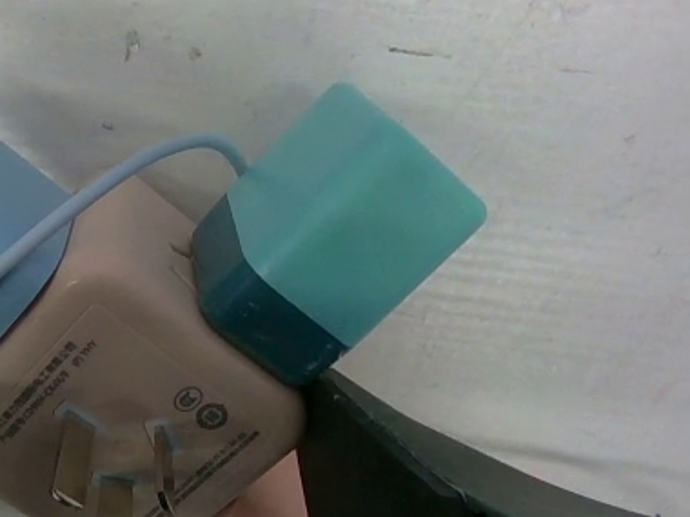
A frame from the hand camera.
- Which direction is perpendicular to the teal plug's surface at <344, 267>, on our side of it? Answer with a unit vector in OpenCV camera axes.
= [0.24, 0.37, -0.90]
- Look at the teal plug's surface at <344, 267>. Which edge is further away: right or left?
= The right edge.
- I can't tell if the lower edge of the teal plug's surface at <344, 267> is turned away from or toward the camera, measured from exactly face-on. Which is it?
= Away from the camera.
